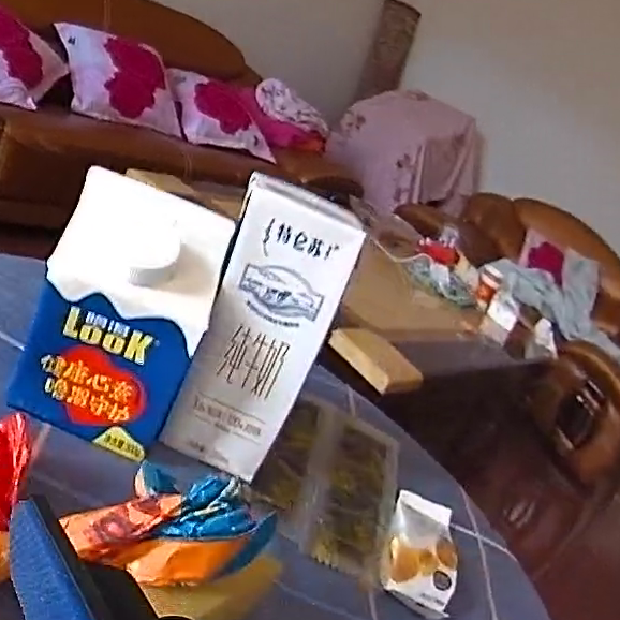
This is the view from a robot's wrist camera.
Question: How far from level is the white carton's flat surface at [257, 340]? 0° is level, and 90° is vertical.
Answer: 85°

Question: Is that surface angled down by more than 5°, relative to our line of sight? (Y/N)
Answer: Y

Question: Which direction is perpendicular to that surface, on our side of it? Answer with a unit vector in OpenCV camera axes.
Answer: x=0.09, y=0.33, z=-0.94

